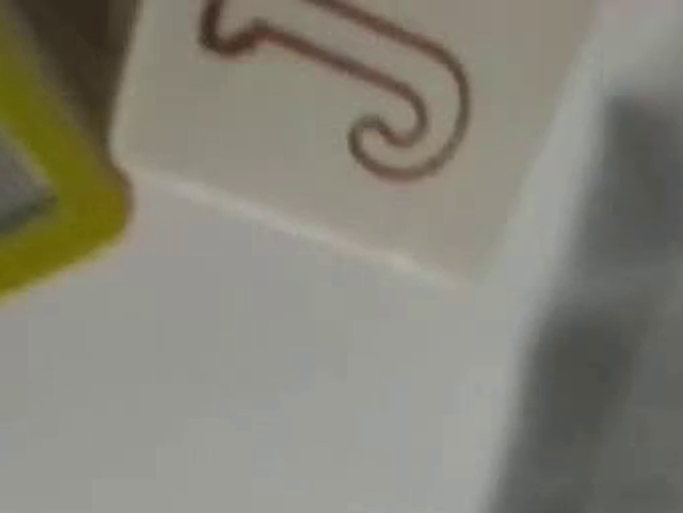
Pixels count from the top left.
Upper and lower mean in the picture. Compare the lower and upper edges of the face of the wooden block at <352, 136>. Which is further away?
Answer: Lower
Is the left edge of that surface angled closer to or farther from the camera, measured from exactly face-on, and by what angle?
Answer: Closer by 8°
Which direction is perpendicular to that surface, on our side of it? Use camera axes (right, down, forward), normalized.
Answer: [0.13, 0.41, -0.90]
